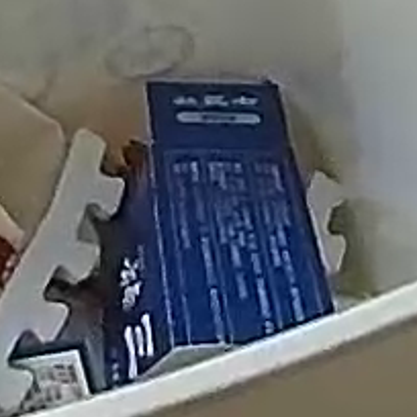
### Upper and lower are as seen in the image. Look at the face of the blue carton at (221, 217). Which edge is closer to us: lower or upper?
Lower

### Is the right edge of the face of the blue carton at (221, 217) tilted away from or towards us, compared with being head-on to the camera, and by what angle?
6° away

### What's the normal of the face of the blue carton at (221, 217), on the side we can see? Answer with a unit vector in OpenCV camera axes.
[0.07, -0.69, -0.72]

